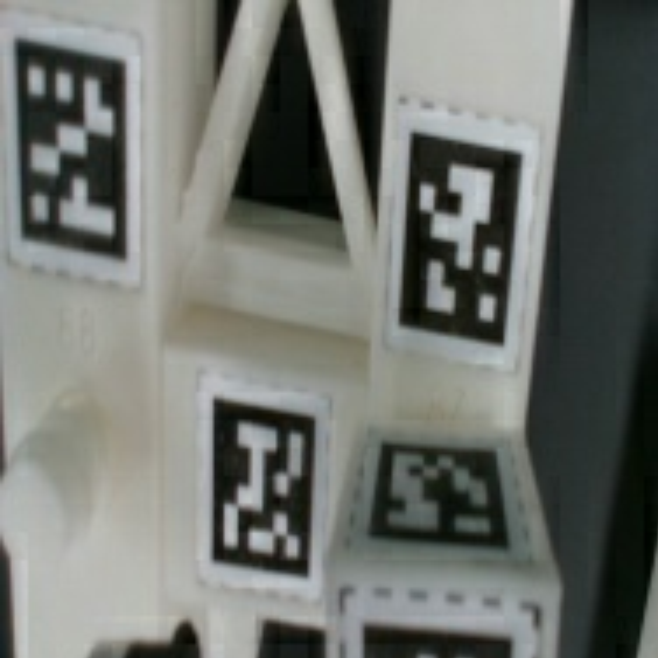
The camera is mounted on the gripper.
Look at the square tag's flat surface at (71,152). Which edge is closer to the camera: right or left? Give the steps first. Normal (right, down, forward): [-0.08, 0.25, -0.97]
Result: the right edge
